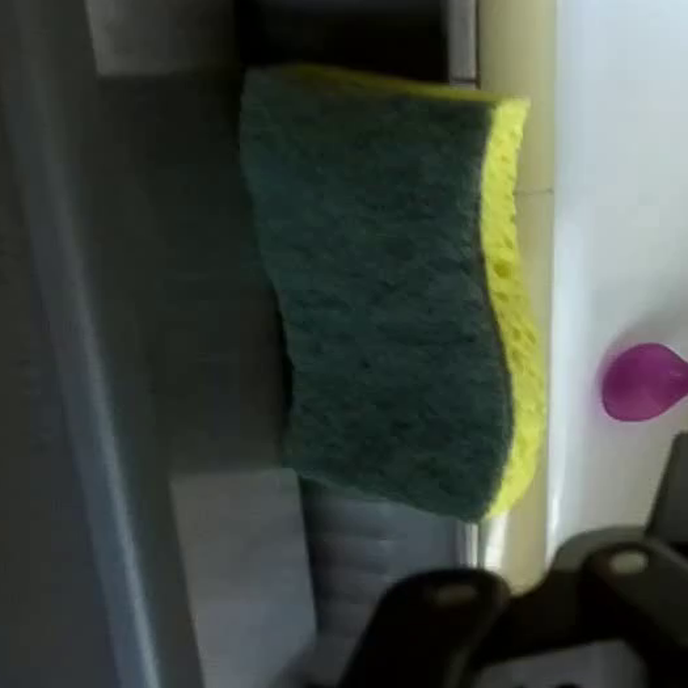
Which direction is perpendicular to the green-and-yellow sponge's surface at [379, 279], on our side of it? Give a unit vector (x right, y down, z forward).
x=-0.63, y=0.26, z=-0.73
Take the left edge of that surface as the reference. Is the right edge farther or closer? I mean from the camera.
closer
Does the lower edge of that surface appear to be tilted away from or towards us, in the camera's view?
away
